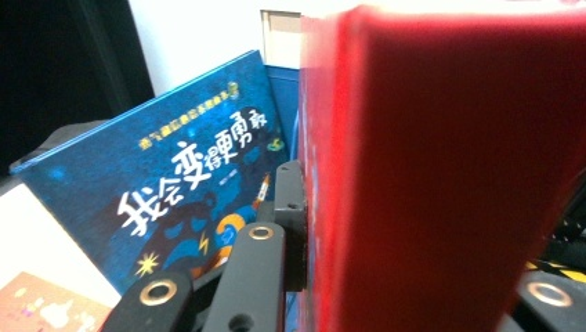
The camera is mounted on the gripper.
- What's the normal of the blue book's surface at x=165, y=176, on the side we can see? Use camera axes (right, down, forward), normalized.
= [0.84, 0.12, -0.52]
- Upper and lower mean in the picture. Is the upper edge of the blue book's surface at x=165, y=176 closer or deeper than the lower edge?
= Closer
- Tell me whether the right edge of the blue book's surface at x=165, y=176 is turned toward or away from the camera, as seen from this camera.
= Away
